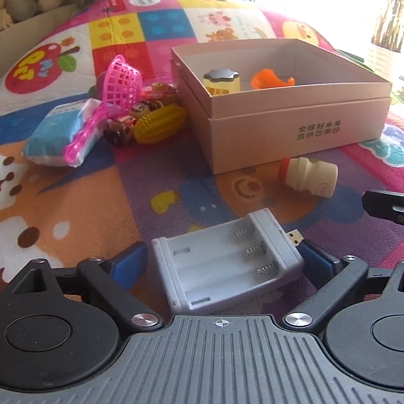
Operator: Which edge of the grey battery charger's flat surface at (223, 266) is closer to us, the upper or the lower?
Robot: lower
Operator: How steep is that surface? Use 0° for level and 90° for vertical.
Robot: 3 degrees
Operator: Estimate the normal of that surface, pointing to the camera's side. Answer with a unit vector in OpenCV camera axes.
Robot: (-0.04, -0.67, -0.74)
